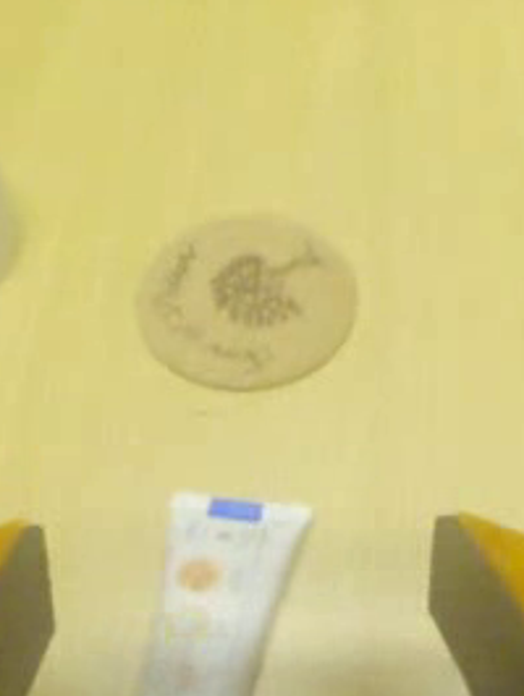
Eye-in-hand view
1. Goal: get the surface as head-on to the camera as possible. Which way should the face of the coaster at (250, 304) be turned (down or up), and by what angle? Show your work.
Normal (right, down, forward): [-0.06, -0.50, -0.86]
Result: turn it down by 33 degrees
